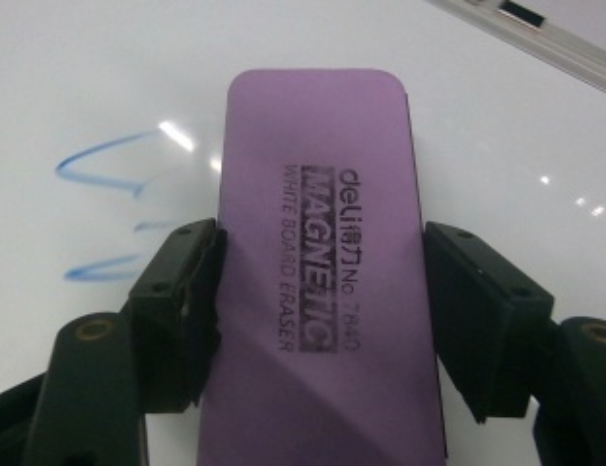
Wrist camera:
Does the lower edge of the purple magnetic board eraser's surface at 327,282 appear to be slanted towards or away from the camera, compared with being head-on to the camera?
Towards
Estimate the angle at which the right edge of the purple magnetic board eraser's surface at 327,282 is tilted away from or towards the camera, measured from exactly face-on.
Away by 4 degrees
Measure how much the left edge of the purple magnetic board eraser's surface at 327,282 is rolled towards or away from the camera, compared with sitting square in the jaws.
Away by 3 degrees
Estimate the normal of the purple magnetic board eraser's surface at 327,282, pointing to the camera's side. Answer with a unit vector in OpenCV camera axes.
x=0.02, y=-0.33, z=-0.94
